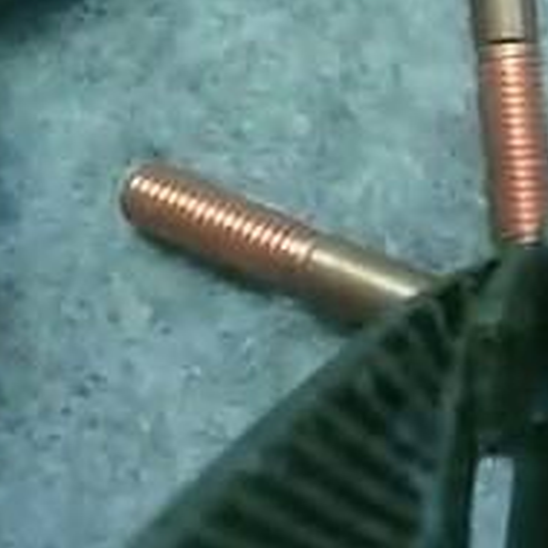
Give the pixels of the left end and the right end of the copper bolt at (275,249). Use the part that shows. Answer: (123,187) and (419,308)
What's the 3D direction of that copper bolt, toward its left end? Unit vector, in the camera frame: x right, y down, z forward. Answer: [-0.86, -0.39, 0.33]
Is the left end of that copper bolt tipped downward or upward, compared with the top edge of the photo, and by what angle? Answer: up by 22°
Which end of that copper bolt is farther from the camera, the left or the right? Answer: left
